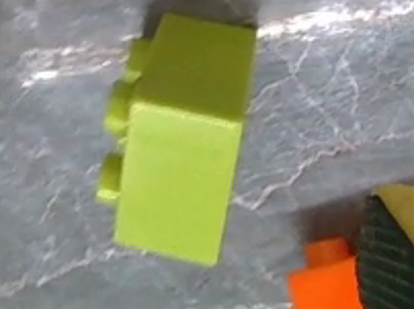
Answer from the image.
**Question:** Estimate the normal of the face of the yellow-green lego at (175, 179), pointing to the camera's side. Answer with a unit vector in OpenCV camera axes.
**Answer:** x=-0.13, y=0.60, z=-0.79

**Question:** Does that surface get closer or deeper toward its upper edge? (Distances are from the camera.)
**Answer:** closer

